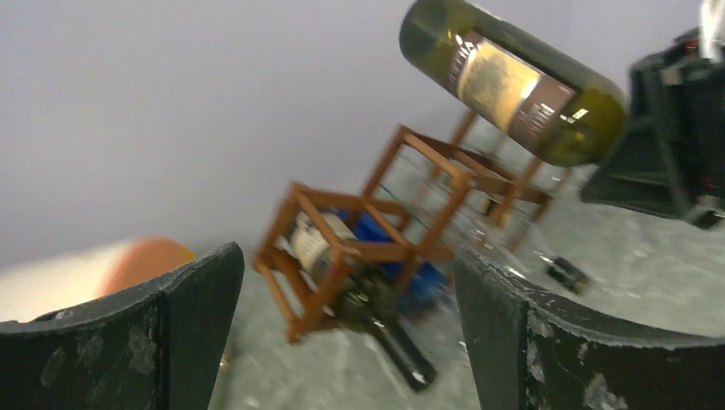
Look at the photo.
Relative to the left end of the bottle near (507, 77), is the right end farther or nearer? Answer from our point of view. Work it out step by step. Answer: Ends: right (614, 144); left (406, 14)
Axis, left to right (right, down, forward): x=0.63, y=0.65, z=-0.44
Result: nearer
